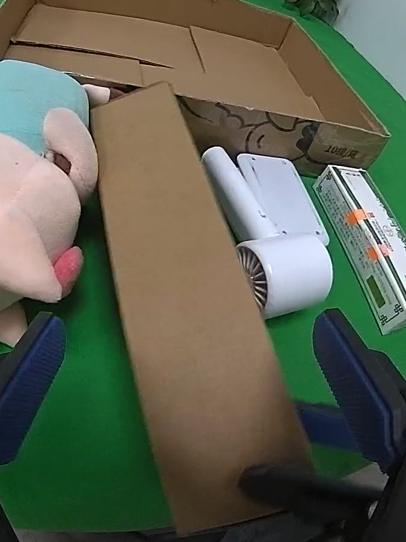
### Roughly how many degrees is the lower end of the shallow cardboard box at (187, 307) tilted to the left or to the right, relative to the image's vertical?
Right by 15 degrees.

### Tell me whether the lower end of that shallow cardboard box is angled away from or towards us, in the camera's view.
Towards.

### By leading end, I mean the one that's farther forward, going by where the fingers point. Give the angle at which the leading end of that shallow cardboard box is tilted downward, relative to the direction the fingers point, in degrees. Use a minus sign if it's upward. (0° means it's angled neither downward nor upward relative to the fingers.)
-38

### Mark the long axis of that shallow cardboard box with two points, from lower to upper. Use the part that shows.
(246, 519) and (134, 89)

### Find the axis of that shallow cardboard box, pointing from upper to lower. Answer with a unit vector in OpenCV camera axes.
(0.25, 0.86, -0.44)

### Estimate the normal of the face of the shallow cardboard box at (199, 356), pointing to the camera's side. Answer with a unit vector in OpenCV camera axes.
(-0.14, -0.42, -0.90)

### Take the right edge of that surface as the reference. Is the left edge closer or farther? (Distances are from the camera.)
Farther.

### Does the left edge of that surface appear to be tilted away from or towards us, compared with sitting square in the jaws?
Away.

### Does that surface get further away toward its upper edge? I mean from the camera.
Yes.

